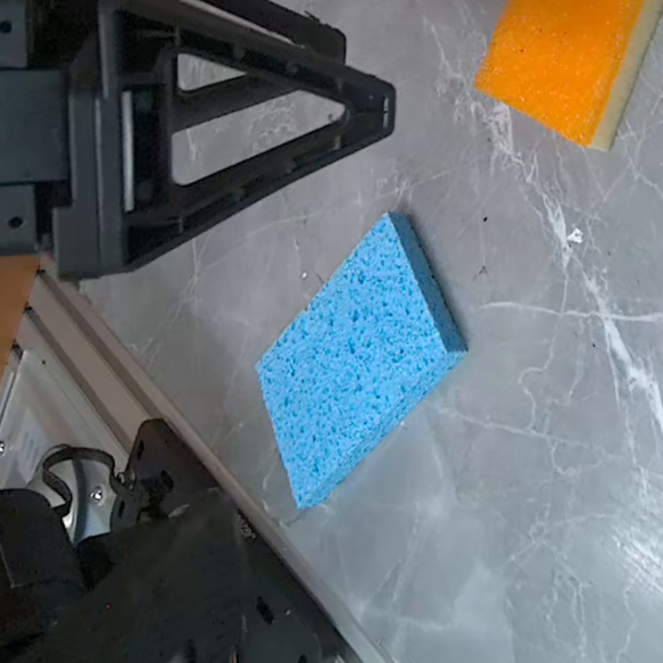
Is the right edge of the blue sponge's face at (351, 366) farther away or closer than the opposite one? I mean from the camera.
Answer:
closer
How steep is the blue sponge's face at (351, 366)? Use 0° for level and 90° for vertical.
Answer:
0 degrees
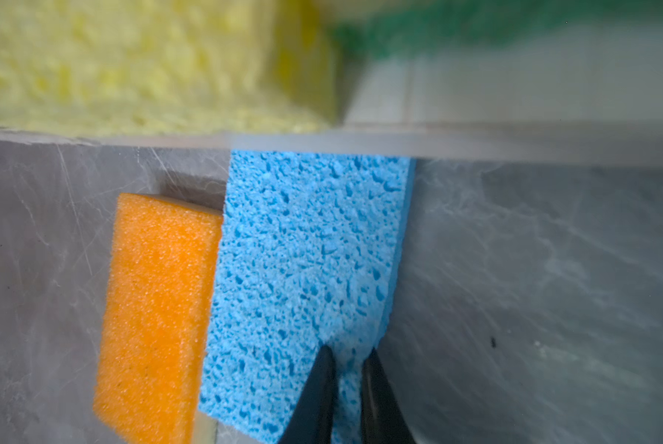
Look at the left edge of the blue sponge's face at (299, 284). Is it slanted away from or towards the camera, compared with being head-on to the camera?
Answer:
away from the camera
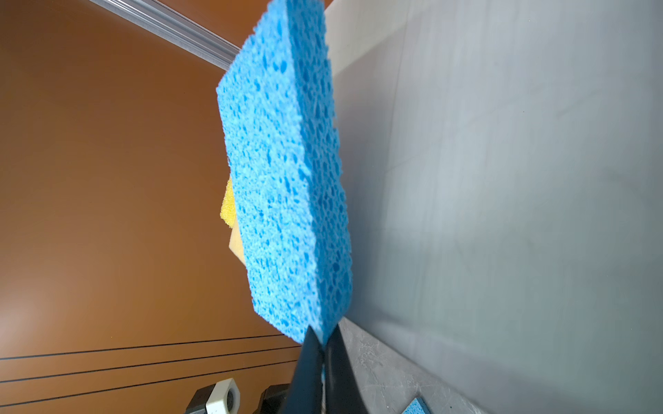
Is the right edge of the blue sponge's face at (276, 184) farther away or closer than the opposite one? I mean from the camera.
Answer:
closer
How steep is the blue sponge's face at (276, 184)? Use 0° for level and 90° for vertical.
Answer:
25 degrees
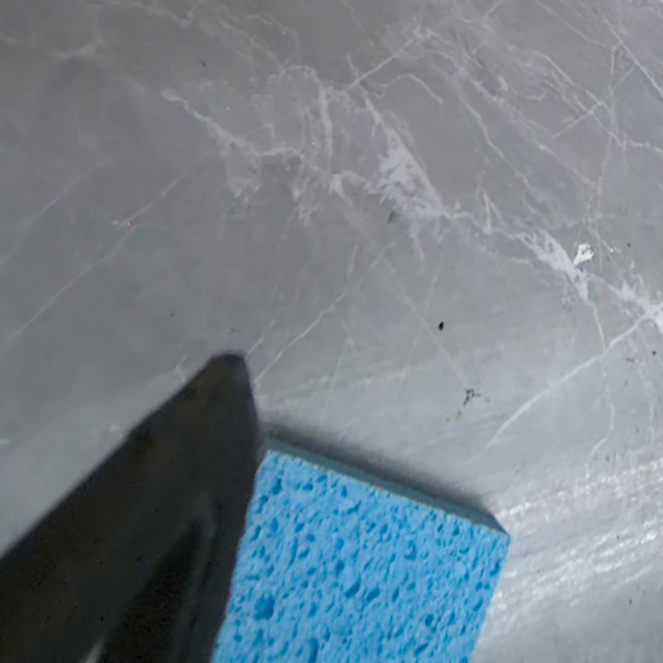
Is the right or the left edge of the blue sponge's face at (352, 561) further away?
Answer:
the right edge
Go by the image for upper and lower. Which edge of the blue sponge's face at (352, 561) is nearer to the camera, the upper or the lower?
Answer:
the upper edge
